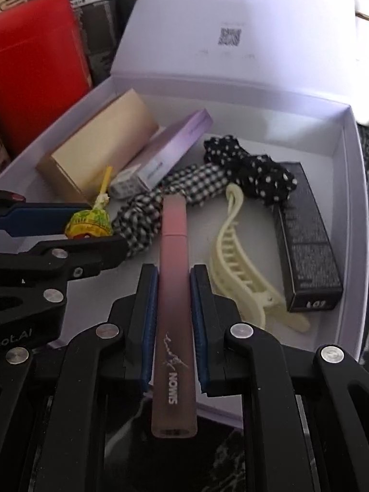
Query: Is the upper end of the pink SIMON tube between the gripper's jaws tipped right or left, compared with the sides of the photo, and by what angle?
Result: 0°.
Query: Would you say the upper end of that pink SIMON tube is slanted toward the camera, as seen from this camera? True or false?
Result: False.
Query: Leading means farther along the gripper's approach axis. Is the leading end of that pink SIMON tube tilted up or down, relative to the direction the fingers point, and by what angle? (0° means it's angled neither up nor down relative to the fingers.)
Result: 23° up.
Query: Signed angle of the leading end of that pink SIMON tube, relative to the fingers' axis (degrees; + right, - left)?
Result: 0
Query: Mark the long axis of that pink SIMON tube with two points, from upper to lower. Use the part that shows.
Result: (x=173, y=193) and (x=175, y=439)
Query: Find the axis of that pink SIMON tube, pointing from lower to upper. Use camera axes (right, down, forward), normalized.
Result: [-0.03, -0.74, 0.67]
